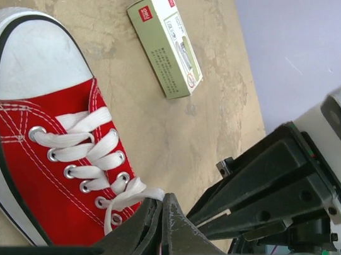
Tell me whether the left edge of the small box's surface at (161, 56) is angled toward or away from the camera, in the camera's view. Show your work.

Normal (right, down, forward): x=-0.38, y=0.54, z=-0.75
Result: away

